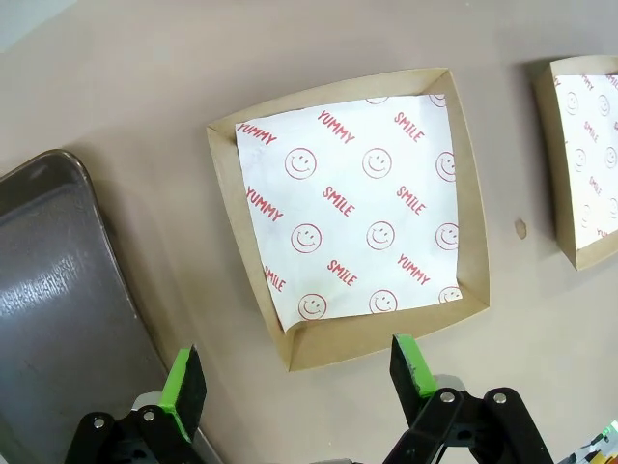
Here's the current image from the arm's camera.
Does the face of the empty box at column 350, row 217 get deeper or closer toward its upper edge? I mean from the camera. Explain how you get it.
Normal (right, down, forward): (0.07, 0.22, -0.97)
Result: closer
